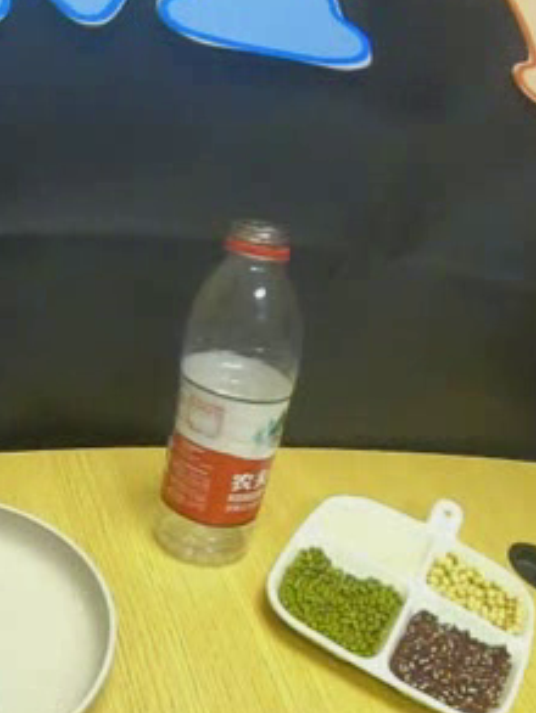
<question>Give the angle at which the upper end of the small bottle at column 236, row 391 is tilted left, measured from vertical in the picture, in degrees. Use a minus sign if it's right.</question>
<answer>-10</answer>
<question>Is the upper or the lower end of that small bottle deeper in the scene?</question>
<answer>The lower end.</answer>
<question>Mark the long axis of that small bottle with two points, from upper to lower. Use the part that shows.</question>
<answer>column 258, row 220 and column 198, row 562</answer>
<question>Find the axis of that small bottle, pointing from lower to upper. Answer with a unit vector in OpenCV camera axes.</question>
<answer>(0.20, -0.96, -0.20)</answer>
